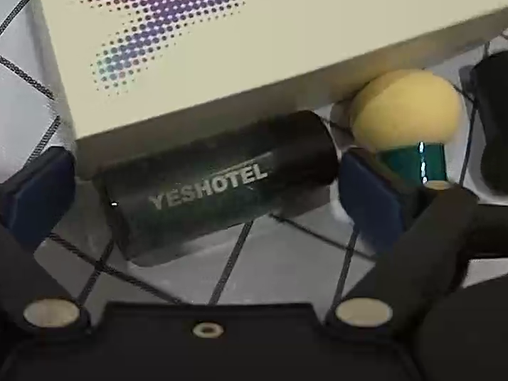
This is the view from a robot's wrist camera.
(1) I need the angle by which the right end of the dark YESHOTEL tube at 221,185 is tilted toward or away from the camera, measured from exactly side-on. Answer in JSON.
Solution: {"direction": "away", "degrees": 16}
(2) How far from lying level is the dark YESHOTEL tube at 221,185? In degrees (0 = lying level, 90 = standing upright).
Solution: 4°.
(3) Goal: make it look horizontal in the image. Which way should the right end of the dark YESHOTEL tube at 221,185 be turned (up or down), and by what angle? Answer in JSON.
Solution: {"turn": "down", "degrees": 21}
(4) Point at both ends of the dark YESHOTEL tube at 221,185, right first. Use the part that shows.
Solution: 333,140 and 107,226
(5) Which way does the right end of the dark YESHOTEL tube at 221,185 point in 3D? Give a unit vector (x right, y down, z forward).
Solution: (0.88, -0.36, 0.31)
